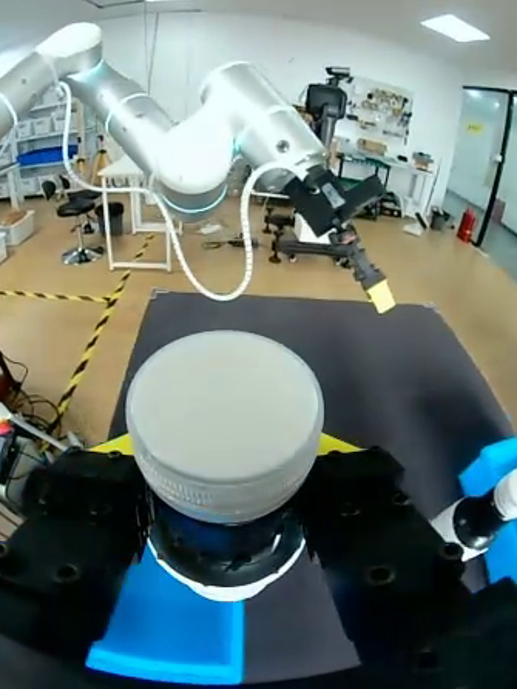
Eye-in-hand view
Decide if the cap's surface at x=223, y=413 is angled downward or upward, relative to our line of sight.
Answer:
upward
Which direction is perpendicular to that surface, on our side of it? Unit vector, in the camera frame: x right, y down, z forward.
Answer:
x=0.07, y=-0.64, z=-0.77
